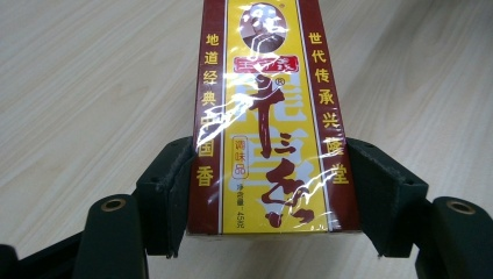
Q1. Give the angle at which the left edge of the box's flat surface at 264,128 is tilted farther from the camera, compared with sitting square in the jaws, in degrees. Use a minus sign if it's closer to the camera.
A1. 1

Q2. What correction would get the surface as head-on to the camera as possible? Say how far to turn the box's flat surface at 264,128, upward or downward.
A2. turn it down by 27 deg

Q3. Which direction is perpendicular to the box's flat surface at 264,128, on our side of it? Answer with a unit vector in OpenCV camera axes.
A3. (-0.02, -0.41, -0.91)

